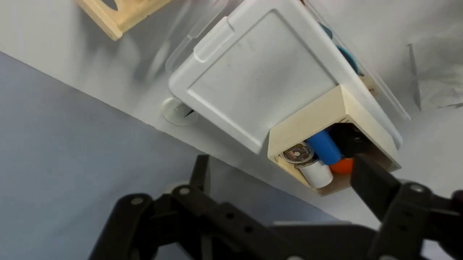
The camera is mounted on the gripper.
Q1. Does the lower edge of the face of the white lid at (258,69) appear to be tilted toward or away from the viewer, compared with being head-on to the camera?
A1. away from the viewer

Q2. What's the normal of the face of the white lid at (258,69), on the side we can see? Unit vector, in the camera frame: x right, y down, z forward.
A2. (-0.07, 0.68, -0.73)

